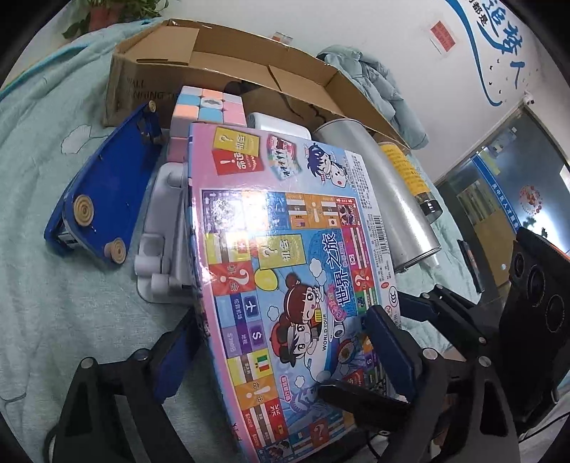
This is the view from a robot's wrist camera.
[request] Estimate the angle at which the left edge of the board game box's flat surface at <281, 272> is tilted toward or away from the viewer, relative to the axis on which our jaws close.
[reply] 26 degrees toward the viewer
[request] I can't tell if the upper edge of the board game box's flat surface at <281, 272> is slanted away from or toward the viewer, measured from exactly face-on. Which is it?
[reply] Away from the viewer
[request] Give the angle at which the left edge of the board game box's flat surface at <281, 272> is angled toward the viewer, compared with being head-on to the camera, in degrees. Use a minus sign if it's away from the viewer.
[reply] 27
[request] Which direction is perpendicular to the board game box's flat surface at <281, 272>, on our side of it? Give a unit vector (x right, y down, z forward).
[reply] [0.46, -0.29, -0.84]
